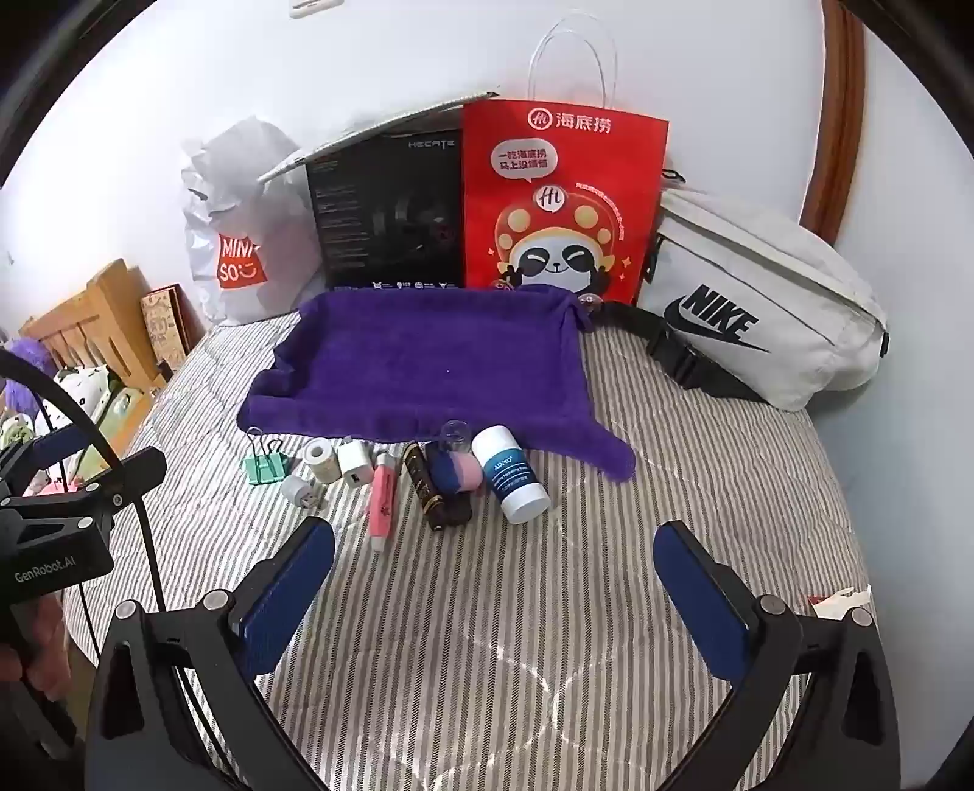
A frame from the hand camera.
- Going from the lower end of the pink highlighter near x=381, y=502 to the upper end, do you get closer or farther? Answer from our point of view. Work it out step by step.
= Ends: upper x=387, y=453; lower x=377, y=551
Axis, lower to upper (right, down, forward): (-0.04, -0.74, 0.67)
Result: Farther
